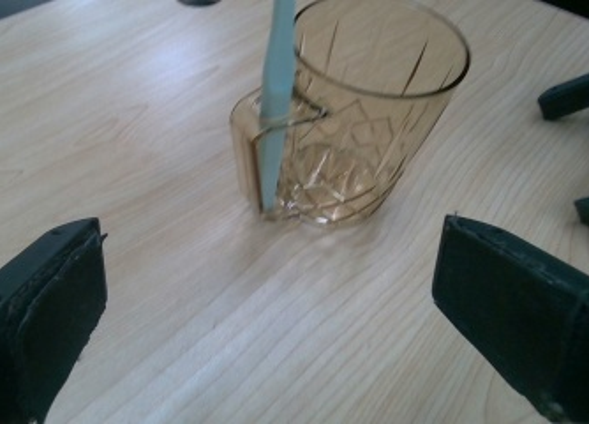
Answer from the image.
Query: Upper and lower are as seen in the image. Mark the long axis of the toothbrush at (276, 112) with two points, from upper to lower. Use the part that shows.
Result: (289, 0) and (264, 211)
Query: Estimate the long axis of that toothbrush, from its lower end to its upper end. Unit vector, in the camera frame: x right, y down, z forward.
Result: (0.14, -0.69, -0.71)
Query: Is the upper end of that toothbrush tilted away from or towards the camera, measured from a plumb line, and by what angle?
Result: 9 degrees away.
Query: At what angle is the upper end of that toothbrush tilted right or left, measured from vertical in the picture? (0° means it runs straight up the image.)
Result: 7 degrees right.
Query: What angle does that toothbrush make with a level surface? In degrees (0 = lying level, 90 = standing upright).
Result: 81 degrees.
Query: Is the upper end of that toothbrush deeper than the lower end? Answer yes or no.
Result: No.
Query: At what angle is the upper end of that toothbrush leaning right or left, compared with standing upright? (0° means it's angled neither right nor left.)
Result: 1 degree left.
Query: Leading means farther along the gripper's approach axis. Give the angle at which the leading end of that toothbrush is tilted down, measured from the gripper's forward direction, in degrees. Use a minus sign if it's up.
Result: 61
